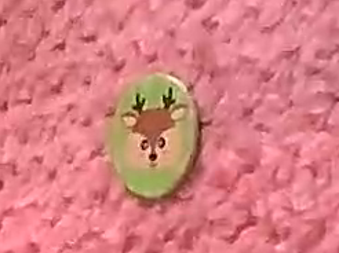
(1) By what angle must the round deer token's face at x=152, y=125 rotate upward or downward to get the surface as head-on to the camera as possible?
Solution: turn it down by 12°
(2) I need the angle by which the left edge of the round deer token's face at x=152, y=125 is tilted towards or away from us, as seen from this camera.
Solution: away by 36°
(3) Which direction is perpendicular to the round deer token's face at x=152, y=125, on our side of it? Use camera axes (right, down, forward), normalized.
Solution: x=-0.57, y=-0.17, z=-0.81
